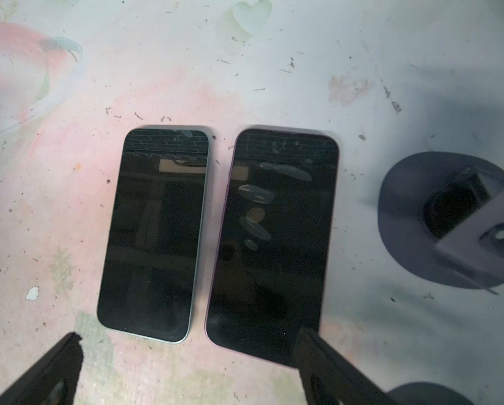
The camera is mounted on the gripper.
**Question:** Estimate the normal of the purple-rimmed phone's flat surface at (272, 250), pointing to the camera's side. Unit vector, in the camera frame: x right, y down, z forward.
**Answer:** x=0.10, y=-0.20, z=-0.98

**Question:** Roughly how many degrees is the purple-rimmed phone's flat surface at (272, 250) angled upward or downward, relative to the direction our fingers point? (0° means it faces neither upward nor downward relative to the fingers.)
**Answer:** Up by 36 deg.

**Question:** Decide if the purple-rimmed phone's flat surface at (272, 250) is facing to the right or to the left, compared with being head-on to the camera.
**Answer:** Right.

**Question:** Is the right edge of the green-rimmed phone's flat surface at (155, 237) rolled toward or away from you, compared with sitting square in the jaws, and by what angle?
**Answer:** Toward by 11 deg.

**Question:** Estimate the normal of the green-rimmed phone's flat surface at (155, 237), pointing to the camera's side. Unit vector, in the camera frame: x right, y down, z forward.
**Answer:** x=0.11, y=-0.20, z=-0.97

